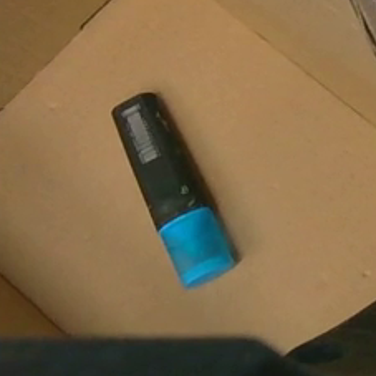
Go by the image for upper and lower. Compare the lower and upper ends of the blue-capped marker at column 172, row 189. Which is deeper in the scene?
Upper.

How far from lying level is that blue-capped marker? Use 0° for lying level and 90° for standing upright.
4 degrees.

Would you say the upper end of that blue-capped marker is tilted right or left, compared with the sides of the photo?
Left.

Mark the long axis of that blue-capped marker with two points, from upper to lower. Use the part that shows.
column 132, row 97 and column 210, row 280

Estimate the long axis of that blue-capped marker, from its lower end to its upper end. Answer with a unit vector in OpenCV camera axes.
[-0.34, -0.84, 0.41]

